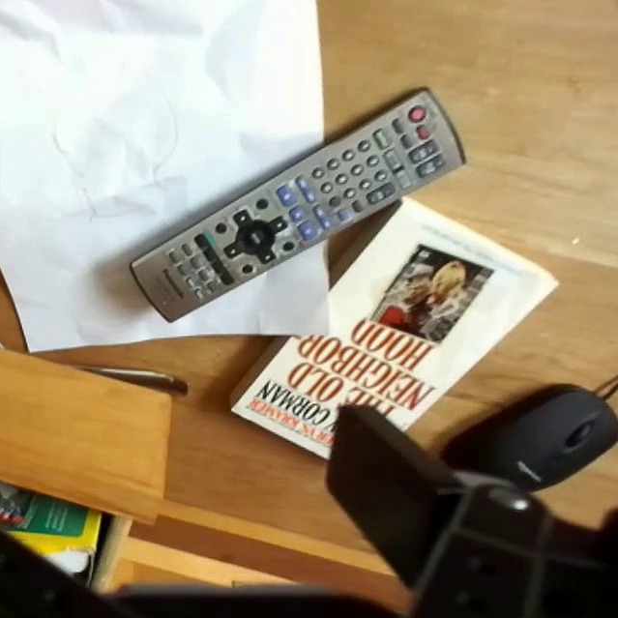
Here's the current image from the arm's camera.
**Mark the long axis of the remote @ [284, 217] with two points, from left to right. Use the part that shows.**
[146, 299] and [449, 120]

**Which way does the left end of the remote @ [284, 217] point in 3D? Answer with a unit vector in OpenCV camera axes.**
(-0.87, 0.49, 0.06)

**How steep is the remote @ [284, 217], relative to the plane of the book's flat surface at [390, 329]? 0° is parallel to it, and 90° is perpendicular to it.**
4 deg.

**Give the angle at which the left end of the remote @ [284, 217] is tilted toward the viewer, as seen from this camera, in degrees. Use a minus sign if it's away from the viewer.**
-2

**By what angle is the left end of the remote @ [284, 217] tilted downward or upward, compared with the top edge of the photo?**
Downward by 31 deg.

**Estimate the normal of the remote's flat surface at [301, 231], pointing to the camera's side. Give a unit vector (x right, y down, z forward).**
(0.16, 0.40, -0.90)

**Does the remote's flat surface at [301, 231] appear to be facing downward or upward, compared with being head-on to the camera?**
Downward.

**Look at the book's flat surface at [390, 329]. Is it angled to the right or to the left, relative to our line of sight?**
To the right.

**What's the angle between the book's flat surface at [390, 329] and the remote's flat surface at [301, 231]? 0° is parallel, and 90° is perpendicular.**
4 deg.

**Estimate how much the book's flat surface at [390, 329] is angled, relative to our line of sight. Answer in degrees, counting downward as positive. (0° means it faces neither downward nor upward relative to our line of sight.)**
30

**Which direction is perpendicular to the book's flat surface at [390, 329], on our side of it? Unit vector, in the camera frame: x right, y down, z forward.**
(0.12, 0.47, -0.88)

